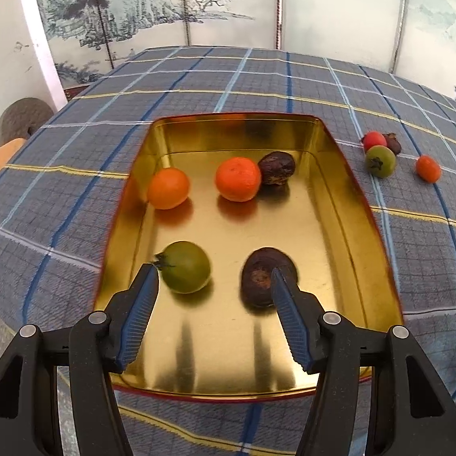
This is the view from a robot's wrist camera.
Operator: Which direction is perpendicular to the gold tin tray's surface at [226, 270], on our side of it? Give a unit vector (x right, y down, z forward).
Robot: (-0.01, -0.56, -0.83)
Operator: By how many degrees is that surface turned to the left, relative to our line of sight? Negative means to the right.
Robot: 1
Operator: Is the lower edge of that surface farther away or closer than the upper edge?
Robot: closer
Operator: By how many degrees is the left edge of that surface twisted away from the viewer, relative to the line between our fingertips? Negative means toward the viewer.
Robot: 4
